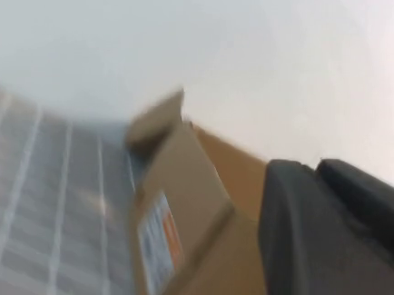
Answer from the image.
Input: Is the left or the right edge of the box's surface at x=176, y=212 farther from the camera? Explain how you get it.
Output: Normal (right, down, forward): x=-0.80, y=-0.48, z=-0.34
Result: Left.
